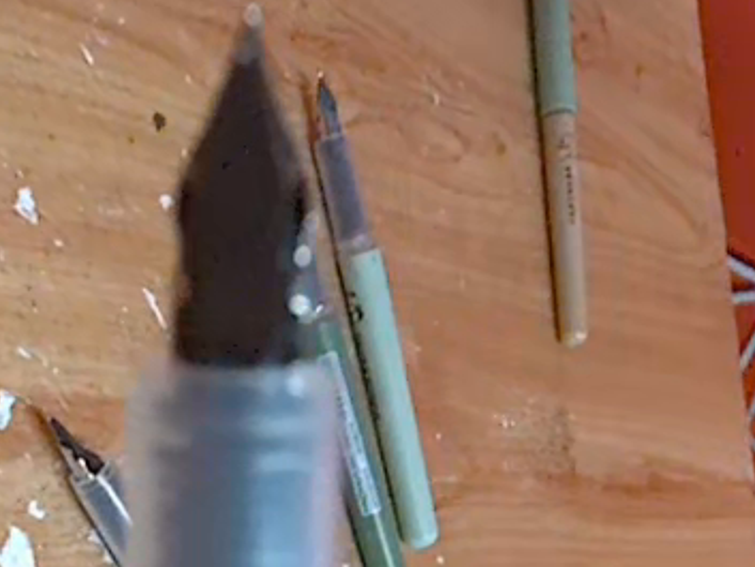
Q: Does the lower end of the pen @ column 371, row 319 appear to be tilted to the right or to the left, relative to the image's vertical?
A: to the right
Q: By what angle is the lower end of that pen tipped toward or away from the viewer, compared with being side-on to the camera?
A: 1 degree toward the viewer
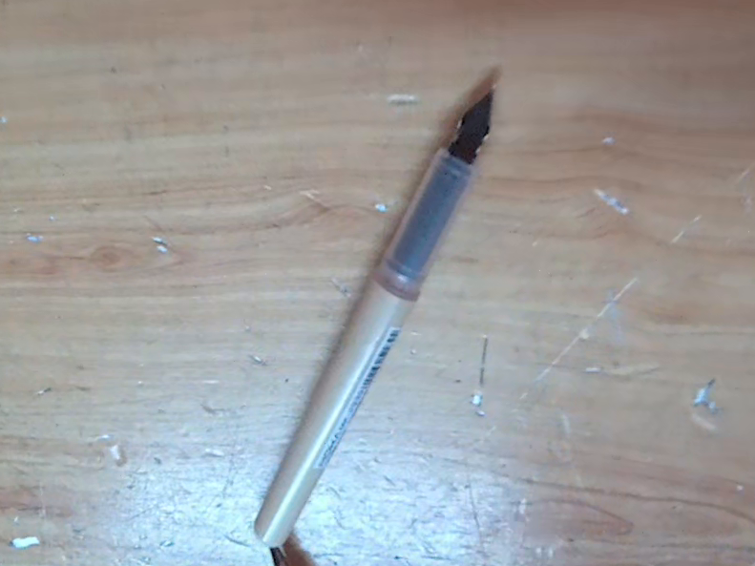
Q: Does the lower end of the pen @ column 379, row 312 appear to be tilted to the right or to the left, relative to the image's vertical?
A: to the left
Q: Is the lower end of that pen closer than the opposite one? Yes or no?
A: no
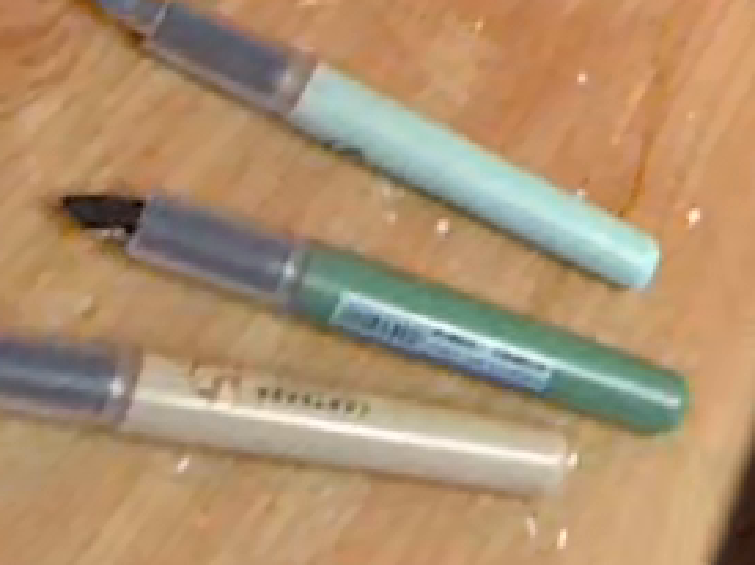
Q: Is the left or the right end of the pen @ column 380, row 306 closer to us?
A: the left end
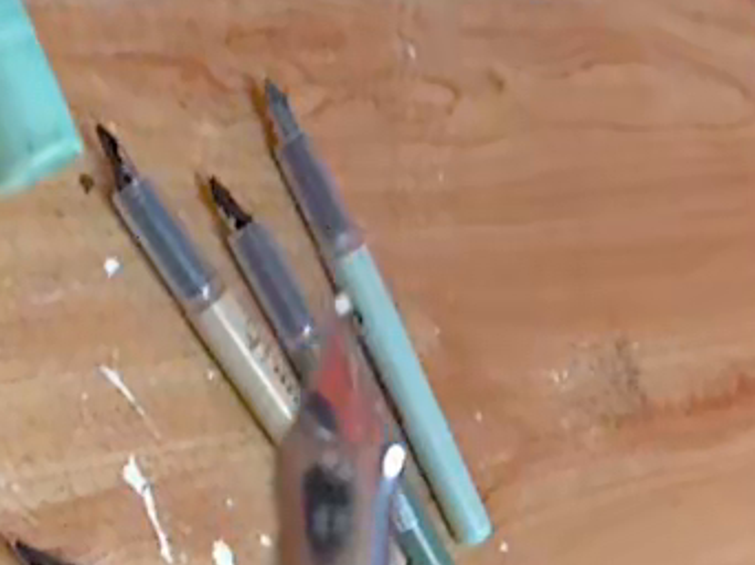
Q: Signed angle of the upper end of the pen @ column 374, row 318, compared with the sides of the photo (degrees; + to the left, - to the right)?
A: 25
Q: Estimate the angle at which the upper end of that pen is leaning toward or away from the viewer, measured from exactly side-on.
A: 1 degree away from the viewer
